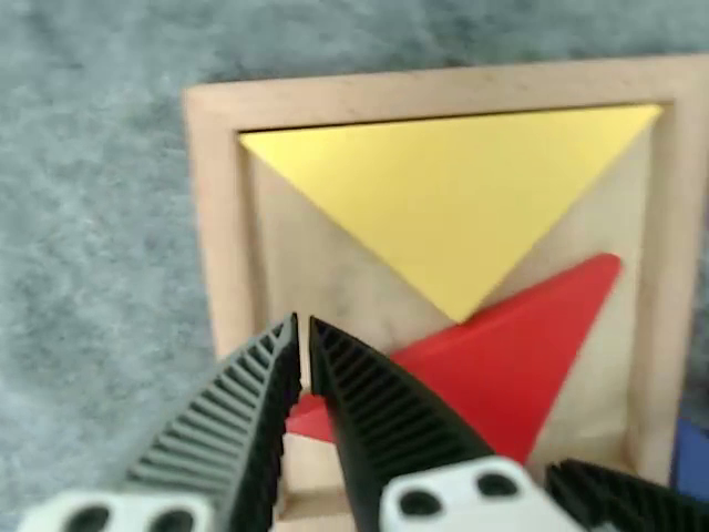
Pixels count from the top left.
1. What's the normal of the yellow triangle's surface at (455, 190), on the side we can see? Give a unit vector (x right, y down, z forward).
[0.07, 0.22, -0.97]
